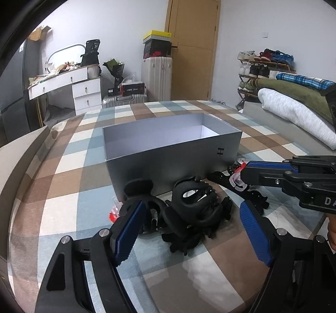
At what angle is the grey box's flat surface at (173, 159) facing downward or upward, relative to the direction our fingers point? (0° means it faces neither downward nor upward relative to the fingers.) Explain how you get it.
Normal (right, down, forward): (0.42, 0.47, -0.78)
Fingers: (0.15, -0.21, 0.97)
Result: 21° down
